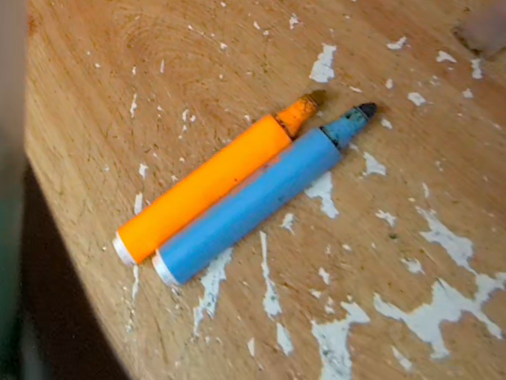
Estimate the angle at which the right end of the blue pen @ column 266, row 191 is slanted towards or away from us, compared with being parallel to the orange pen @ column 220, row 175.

0 degrees

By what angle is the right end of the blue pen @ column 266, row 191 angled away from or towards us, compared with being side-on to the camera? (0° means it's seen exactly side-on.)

0 degrees

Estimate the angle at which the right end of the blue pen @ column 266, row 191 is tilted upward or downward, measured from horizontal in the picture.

up by 38 degrees

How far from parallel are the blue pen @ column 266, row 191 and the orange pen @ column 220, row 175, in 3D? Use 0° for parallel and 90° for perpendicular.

0 degrees

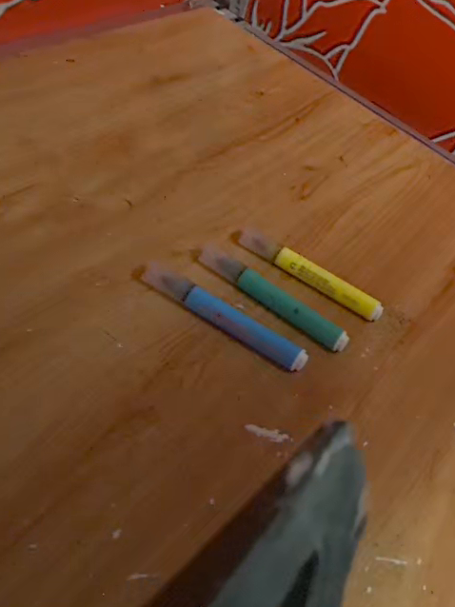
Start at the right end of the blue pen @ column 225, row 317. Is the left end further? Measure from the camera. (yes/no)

yes

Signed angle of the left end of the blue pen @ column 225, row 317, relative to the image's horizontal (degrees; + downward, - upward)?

-32

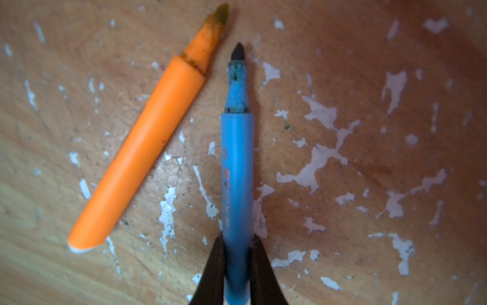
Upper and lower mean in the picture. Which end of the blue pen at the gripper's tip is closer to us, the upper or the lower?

upper

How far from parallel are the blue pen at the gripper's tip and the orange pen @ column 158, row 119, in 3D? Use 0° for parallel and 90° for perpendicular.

36 degrees

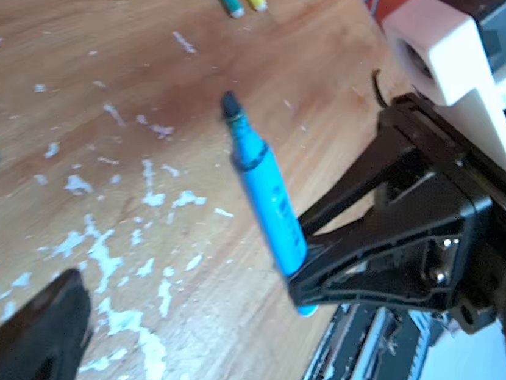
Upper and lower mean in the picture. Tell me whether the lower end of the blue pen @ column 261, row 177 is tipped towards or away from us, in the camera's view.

away

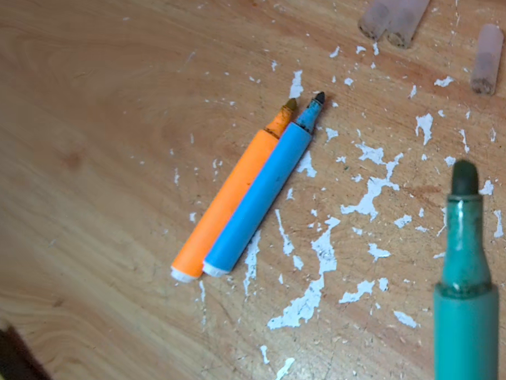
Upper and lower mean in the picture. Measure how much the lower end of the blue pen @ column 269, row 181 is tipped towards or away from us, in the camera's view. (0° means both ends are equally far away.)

away by 2 degrees

